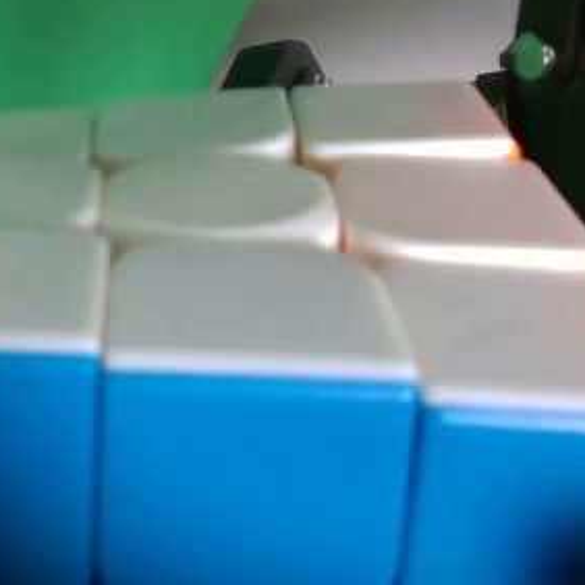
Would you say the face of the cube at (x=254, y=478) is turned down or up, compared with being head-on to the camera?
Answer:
down
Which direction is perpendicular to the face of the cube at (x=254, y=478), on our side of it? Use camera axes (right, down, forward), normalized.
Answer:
[0.01, 0.47, -0.88]
